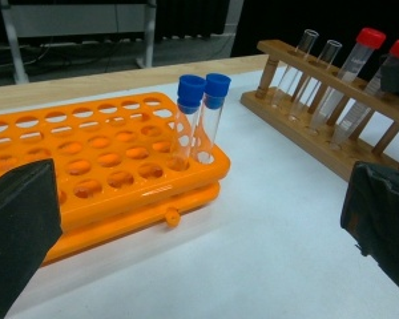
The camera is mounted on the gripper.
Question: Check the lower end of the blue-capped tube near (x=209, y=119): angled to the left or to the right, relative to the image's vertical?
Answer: left

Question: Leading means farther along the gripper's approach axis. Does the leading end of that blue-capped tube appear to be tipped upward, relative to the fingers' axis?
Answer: no

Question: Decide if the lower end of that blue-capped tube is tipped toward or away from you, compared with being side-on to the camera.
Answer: away

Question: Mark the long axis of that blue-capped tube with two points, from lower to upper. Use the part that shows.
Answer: (x=199, y=162) and (x=220, y=74)

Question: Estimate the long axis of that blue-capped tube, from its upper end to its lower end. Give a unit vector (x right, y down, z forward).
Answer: (-0.18, 0.75, 0.63)

